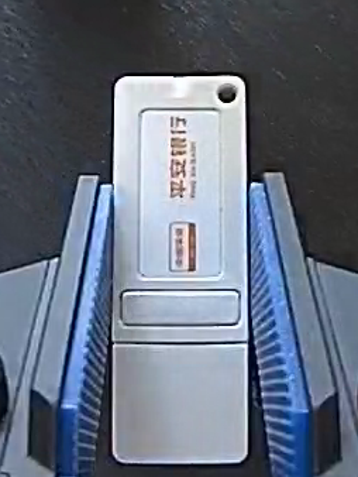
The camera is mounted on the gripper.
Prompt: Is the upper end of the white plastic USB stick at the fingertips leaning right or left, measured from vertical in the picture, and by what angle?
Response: 1 degree left

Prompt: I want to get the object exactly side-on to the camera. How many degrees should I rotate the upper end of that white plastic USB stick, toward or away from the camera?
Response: turn it 3 degrees toward the camera

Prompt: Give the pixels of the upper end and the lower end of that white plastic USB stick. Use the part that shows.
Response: (175, 75) and (184, 465)

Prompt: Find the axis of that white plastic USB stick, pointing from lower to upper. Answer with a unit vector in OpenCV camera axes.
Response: [-0.02, -1.00, 0.08]

